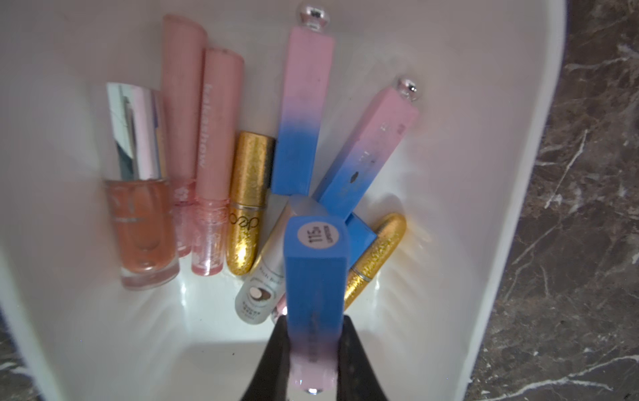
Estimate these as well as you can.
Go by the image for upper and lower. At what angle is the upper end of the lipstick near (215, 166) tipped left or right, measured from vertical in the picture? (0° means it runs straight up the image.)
4 deg right.

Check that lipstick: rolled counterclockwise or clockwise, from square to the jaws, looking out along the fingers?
Clockwise.

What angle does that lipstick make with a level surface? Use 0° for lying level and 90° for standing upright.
1 deg.

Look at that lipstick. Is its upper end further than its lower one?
No.

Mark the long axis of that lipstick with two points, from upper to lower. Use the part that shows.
(224, 48) and (207, 275)

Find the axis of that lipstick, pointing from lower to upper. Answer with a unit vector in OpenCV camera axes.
x=0.20, y=-0.94, z=-0.26

